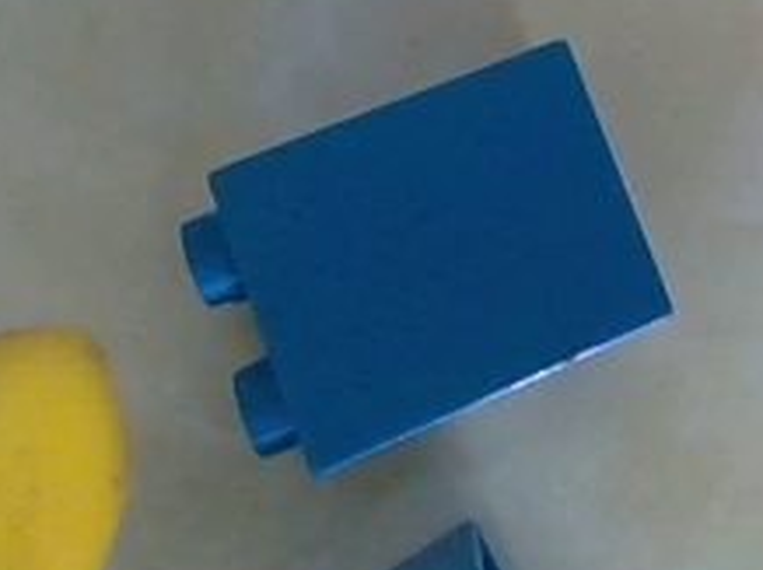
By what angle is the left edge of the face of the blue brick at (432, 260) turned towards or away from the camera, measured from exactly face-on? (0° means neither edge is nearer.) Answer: 1° away.
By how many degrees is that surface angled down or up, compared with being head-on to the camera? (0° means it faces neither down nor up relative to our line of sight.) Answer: 2° up.
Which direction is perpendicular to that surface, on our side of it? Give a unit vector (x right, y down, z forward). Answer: x=-0.04, y=-0.01, z=-1.00
